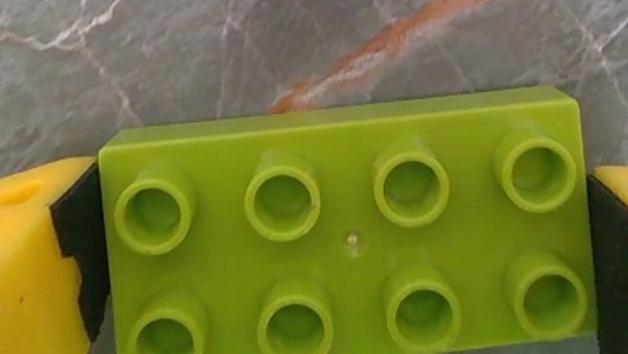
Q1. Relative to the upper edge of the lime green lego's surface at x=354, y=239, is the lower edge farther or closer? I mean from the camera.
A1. farther

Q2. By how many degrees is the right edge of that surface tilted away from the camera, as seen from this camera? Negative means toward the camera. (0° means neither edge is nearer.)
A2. 3

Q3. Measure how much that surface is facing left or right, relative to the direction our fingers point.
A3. 4 deg right

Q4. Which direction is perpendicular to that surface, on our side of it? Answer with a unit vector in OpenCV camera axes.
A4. [-0.01, 0.27, -0.96]

